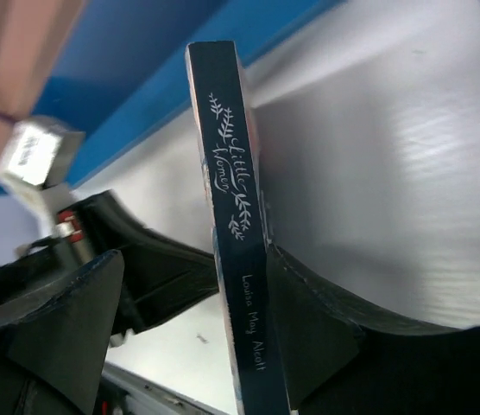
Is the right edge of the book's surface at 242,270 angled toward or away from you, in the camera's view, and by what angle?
10 degrees away

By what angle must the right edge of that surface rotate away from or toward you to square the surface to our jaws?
turn it 4 degrees toward me

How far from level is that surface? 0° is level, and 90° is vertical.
56 degrees

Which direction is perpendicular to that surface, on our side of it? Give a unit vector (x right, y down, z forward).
[0.16, -0.04, -0.99]

